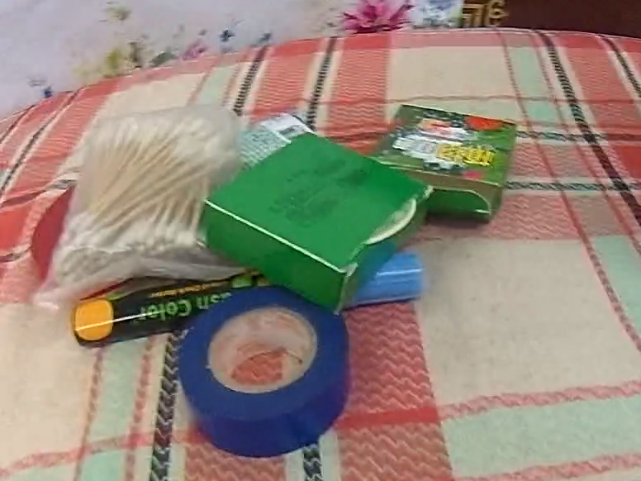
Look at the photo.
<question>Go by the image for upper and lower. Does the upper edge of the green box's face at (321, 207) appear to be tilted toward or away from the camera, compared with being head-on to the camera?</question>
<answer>Away.</answer>
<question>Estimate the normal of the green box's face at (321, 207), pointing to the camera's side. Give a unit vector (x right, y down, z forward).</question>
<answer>x=0.06, y=-0.74, z=-0.67</answer>
